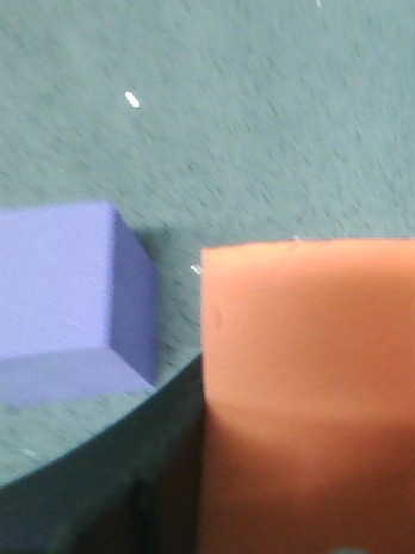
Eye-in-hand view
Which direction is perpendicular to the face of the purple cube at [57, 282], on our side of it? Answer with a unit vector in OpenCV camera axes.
x=-0.23, y=-0.39, z=-0.89

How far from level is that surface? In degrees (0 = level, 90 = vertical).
2°.

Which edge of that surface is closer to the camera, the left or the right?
Right.

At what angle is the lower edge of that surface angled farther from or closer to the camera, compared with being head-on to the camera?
25° closer.

